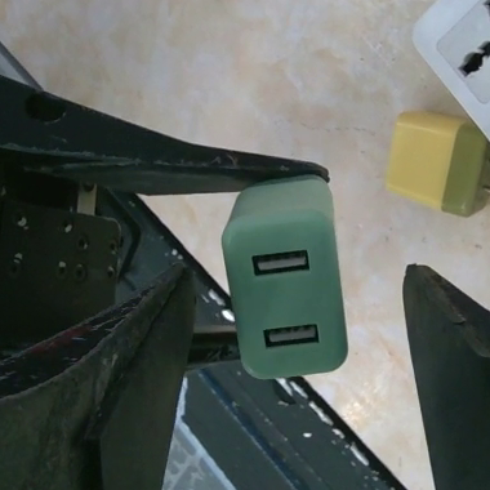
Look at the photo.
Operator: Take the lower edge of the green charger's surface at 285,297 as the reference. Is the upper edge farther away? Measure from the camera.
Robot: no
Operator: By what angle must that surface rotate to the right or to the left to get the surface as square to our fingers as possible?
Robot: turn it 2 degrees to the right
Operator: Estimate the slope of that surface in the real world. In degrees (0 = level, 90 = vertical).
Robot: 34 degrees
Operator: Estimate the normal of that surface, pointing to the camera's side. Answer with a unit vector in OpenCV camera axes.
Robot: [-0.14, 0.29, -0.95]
